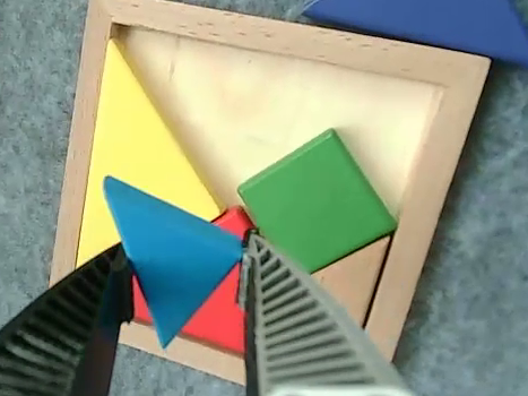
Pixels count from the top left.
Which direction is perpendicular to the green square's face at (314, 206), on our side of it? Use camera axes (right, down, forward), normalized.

(-0.11, 0.23, -0.97)

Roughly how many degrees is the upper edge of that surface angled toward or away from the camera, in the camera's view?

Toward by 14 degrees

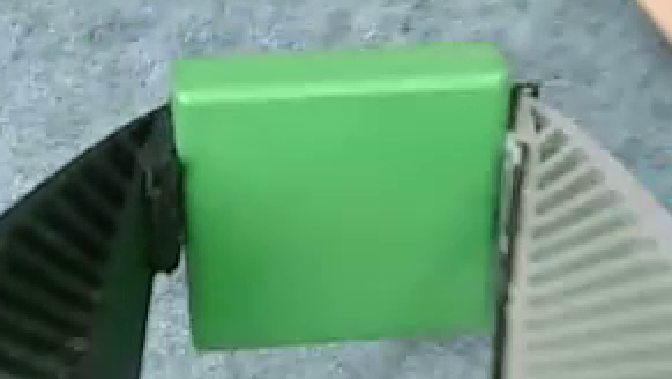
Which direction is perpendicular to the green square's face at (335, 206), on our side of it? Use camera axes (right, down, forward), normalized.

(0.07, 0.56, -0.83)

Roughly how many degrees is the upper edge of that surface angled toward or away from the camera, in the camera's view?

Toward by 35 degrees

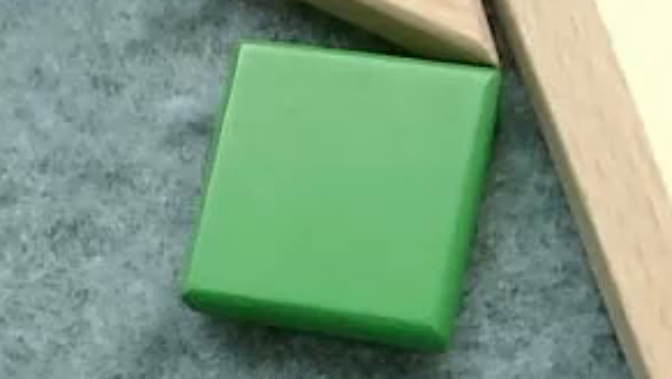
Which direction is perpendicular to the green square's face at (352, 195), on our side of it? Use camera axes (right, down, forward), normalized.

(-0.14, -0.38, -0.91)

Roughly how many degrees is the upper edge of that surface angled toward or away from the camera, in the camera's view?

Away by 23 degrees

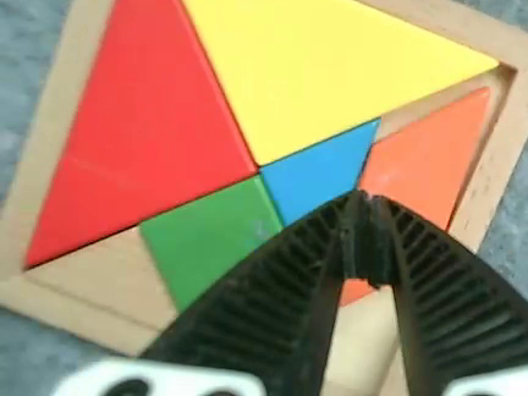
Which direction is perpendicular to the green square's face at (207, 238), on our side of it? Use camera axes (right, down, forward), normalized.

(-0.25, 0.24, -0.94)

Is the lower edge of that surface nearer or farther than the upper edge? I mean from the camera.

Farther

